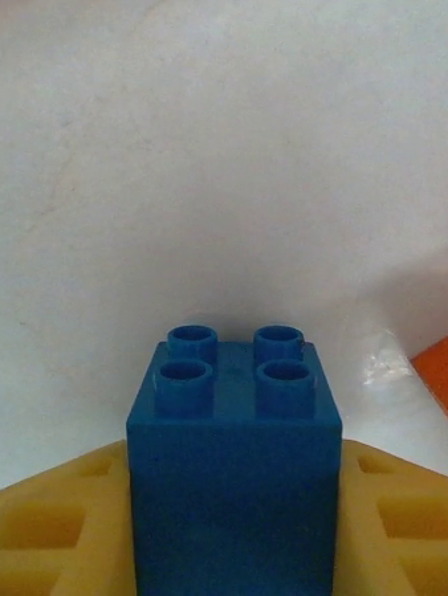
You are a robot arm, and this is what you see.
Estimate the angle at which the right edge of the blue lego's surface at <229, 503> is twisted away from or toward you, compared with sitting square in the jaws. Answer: 1° toward
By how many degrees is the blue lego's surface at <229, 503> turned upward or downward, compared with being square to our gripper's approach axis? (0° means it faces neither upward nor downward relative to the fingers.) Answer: 17° up
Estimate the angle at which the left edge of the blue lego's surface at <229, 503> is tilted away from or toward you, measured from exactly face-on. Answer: 1° away
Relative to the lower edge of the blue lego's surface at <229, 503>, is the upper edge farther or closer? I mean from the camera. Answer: closer
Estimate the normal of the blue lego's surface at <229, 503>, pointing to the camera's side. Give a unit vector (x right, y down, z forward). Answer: x=-0.03, y=0.20, z=-0.98
